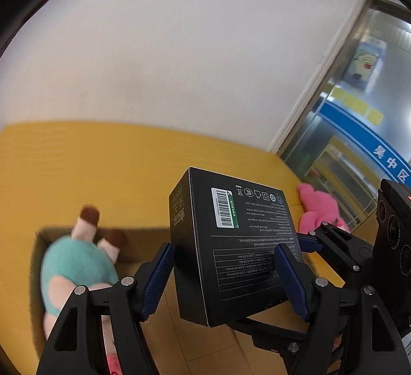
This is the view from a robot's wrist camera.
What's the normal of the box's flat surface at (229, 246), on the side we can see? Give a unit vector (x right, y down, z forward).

[0.43, -0.46, -0.78]

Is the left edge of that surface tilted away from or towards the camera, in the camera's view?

Towards.

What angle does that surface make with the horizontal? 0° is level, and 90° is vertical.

20 degrees.

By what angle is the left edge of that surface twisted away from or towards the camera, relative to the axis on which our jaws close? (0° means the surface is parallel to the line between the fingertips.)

Towards by 30 degrees.

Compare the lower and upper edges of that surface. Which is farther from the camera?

Upper.

